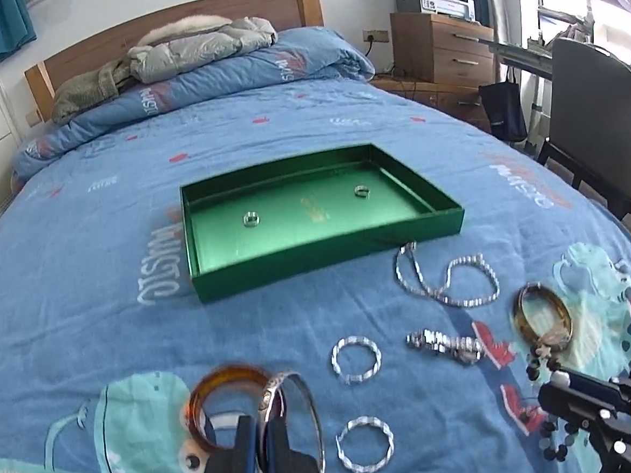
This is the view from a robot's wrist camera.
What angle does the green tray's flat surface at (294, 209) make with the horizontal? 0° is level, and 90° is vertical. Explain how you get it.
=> Normal (right, down, forward): (-0.06, -0.81, -0.59)
Up: (-0.06, -0.79, -0.61)
Result: 1°.
